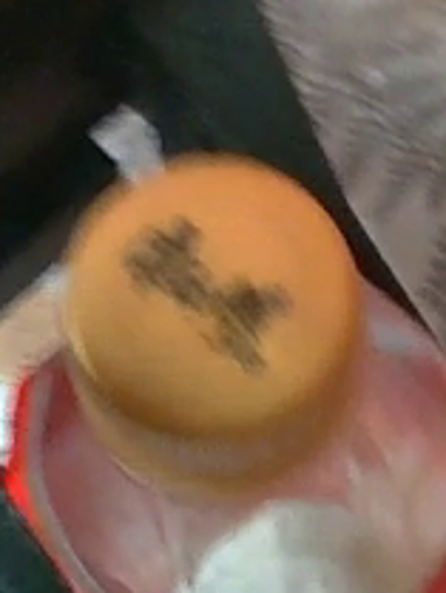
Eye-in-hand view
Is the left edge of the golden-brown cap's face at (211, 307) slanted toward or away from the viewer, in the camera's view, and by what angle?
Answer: 1 deg toward the viewer
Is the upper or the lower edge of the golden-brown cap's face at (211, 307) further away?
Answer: the upper edge
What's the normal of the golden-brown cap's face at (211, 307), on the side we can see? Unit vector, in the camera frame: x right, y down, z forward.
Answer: x=0.02, y=-0.29, z=-0.96
